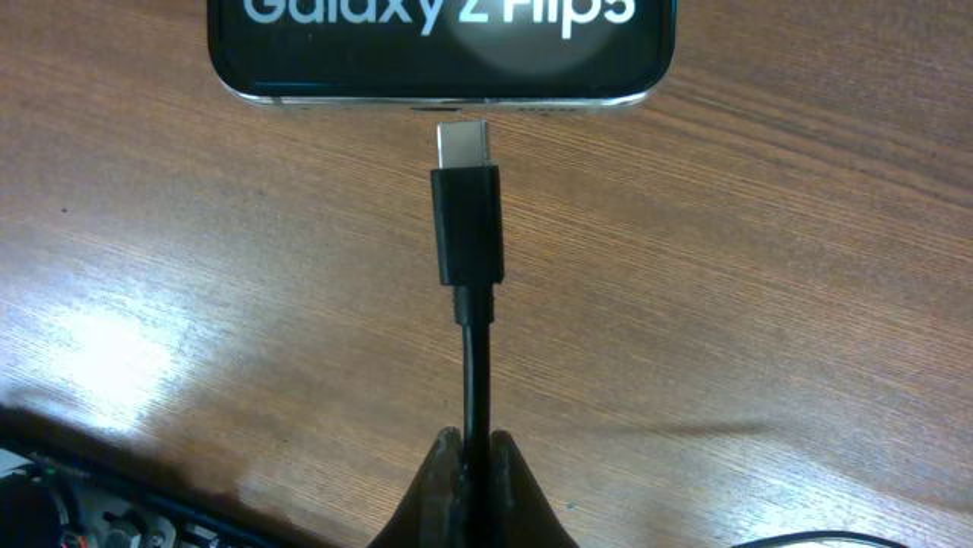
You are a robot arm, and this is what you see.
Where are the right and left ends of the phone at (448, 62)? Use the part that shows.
(671, 67) and (211, 58)
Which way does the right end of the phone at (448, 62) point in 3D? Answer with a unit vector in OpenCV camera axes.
x=1.00, y=0.04, z=-0.03
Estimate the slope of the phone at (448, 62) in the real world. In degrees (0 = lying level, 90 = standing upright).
7 degrees
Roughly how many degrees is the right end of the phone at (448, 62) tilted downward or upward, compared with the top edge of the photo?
down by 1 degree
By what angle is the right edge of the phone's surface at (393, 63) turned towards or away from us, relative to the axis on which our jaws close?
towards by 2 degrees
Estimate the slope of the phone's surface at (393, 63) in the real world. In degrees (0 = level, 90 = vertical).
10 degrees
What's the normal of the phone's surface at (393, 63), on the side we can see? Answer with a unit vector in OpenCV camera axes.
x=-0.03, y=0.13, z=-0.99
